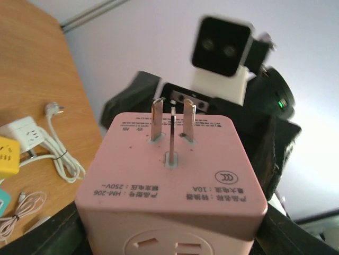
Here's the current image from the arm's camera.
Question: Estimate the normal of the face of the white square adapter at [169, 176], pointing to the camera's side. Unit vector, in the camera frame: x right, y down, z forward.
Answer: [0.03, -0.82, -0.57]

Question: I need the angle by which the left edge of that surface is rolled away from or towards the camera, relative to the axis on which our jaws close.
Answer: 1 deg towards

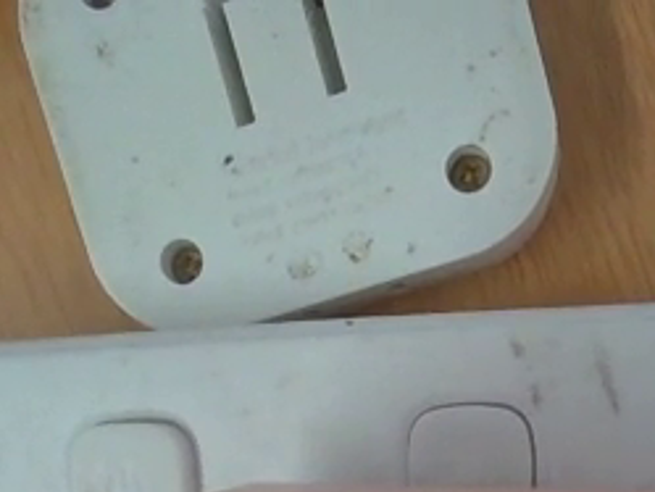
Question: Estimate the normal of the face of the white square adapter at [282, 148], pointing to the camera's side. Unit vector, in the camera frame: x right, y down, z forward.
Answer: [-0.22, -0.15, -0.96]

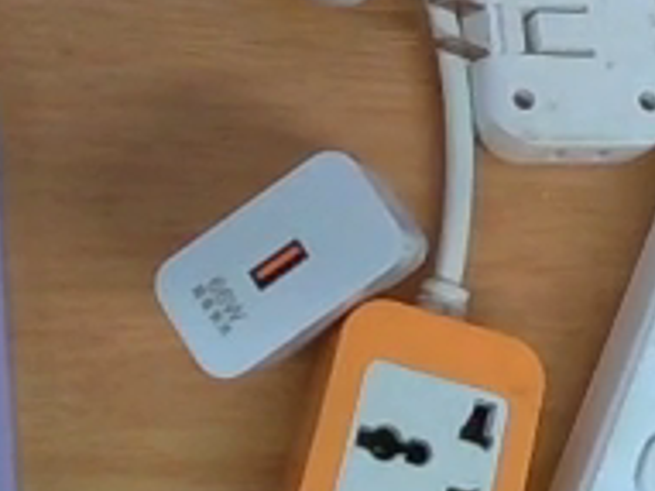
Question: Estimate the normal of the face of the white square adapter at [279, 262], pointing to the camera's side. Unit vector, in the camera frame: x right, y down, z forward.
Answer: [-0.07, 0.01, -1.00]

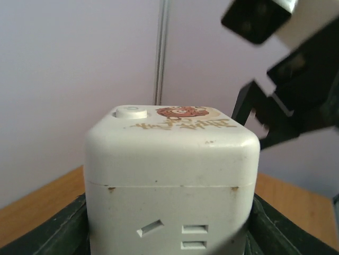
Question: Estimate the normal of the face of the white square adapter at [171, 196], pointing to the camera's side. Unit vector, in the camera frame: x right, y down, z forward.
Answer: [0.06, 0.26, -0.96]

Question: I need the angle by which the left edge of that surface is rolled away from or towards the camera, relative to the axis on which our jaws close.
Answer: 4 deg towards

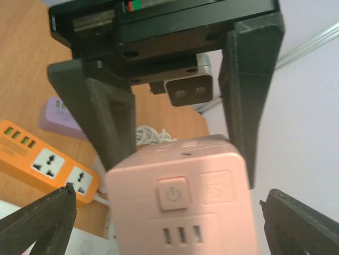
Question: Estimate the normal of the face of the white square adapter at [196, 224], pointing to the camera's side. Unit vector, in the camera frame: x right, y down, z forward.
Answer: [-0.15, 0.05, -0.99]

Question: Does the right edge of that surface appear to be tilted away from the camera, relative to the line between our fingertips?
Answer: no

